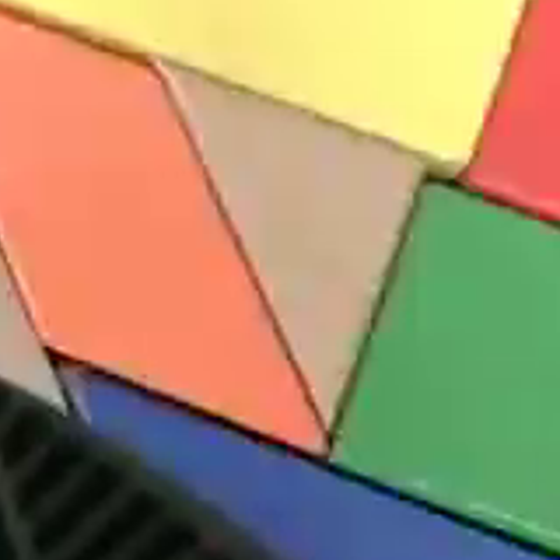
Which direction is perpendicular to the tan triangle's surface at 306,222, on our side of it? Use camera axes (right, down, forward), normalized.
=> [0.10, -0.19, -0.98]
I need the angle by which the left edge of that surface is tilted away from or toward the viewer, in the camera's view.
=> 7 degrees toward the viewer
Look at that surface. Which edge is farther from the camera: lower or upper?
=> The upper edge
